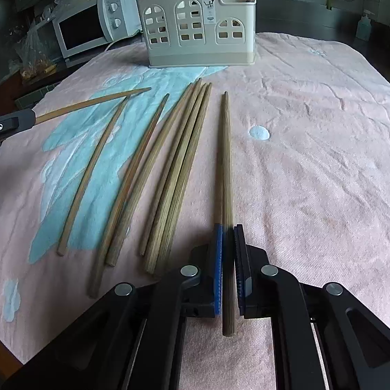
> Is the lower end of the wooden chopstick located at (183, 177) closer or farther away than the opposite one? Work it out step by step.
Ends: lower (160, 272); upper (212, 83)
Axis, upper to lower (right, down, forward): x=-0.18, y=0.83, z=-0.53
Result: Closer
